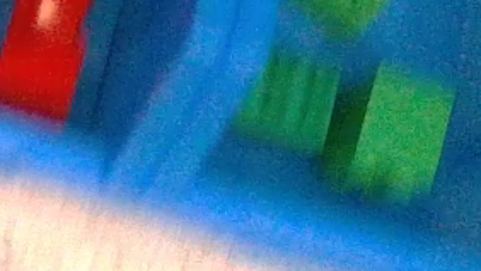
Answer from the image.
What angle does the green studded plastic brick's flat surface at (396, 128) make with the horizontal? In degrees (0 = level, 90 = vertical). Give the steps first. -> Normal (right, down, forward): [0.38, -0.19, -0.91]
Up: [0.41, -0.20, -0.89]
Result: 2 degrees
